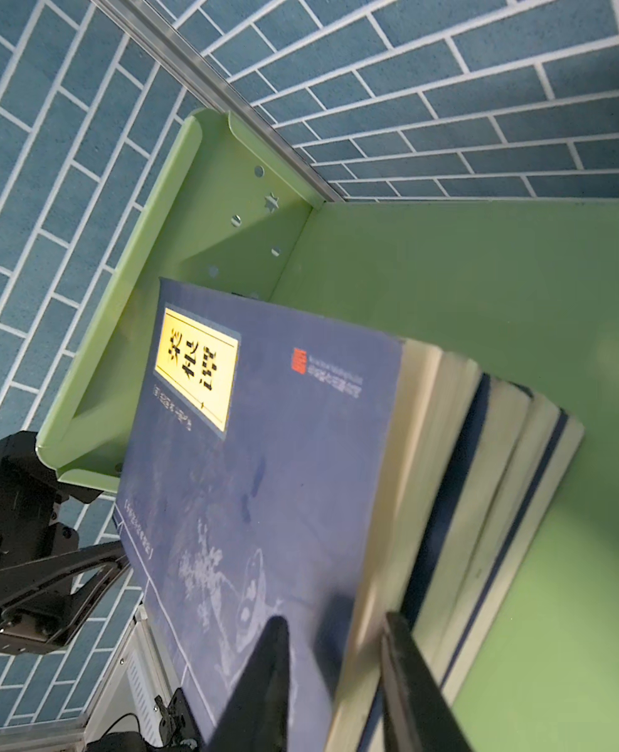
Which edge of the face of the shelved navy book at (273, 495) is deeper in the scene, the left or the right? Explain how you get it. Normal (right, down, forward): x=-0.80, y=-0.15, z=-0.57
Result: The left edge.
